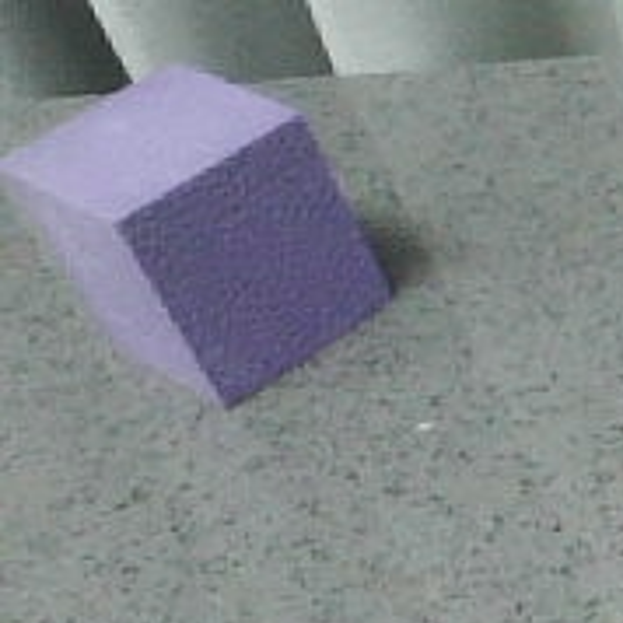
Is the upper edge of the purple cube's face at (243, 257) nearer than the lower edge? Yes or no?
Yes

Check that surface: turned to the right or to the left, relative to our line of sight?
To the right

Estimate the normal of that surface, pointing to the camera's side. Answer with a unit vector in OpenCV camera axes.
(0.55, 0.25, -0.80)

